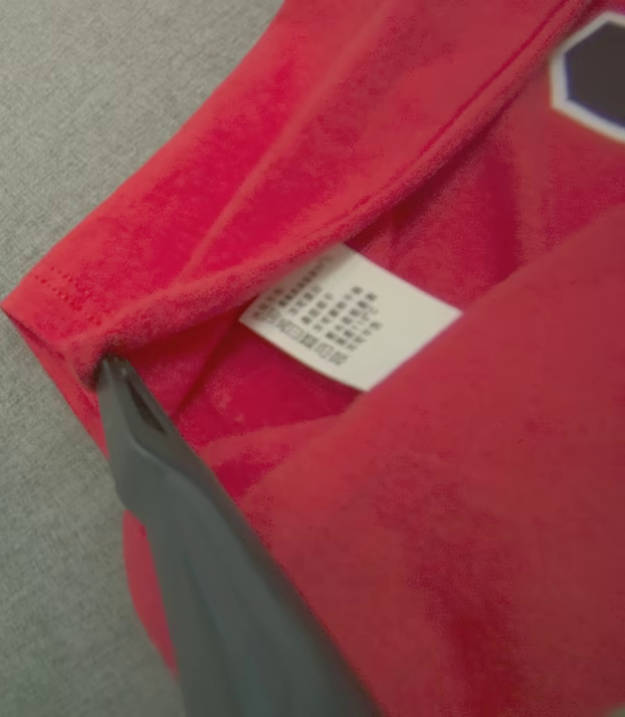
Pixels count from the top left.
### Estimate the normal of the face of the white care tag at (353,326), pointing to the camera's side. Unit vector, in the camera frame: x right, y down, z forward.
(0.01, -0.39, -0.92)

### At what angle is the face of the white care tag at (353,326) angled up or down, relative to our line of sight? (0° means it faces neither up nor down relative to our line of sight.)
26° up.

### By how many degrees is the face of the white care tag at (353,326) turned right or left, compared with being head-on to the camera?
4° right.

